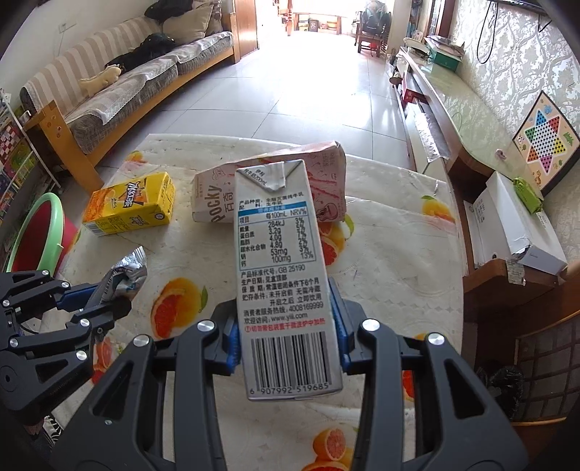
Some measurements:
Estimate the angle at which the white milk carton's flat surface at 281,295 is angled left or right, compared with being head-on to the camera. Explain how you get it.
Normal (right, down, forward): x=-0.11, y=-0.40, z=-0.91
Result: 9° left
